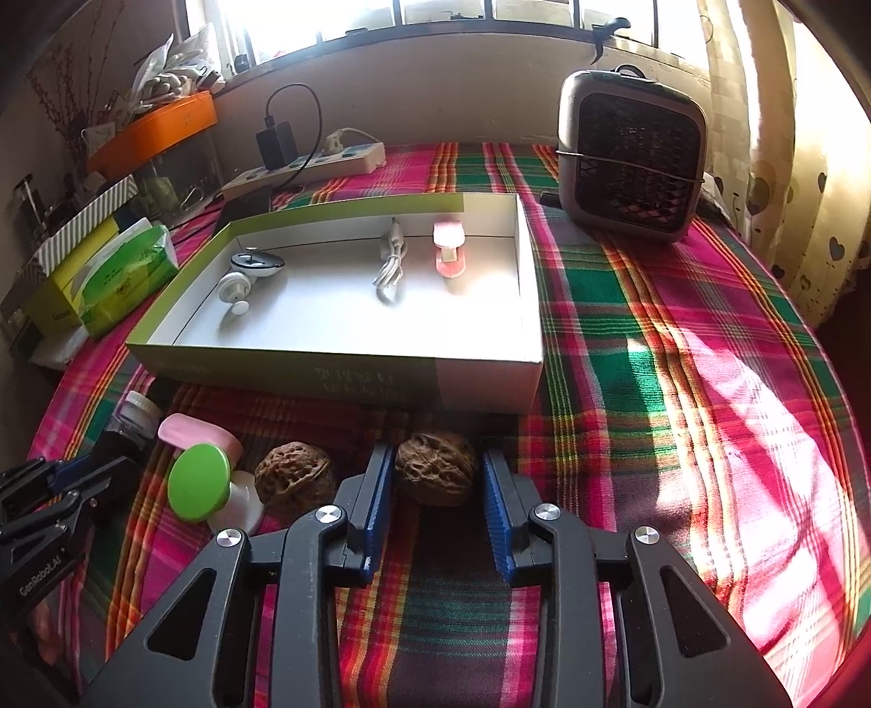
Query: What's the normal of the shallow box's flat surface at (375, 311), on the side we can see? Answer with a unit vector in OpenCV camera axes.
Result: x=-0.09, y=-0.63, z=-0.77
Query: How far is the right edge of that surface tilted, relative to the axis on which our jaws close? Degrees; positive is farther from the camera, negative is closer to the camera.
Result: -6
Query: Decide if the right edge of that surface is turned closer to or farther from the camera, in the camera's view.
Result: closer to the camera
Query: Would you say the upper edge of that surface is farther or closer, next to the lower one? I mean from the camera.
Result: farther
